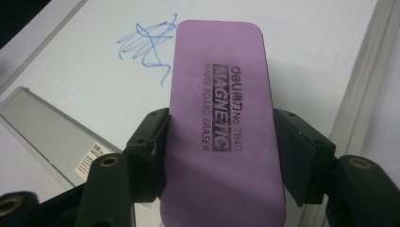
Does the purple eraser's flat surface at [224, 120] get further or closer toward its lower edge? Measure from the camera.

Closer.

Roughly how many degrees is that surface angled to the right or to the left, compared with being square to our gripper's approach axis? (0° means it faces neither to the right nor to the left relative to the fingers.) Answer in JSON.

{"direction": "left", "degrees": 3}

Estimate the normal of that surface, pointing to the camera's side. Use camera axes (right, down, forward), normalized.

x=-0.03, y=-0.39, z=-0.92

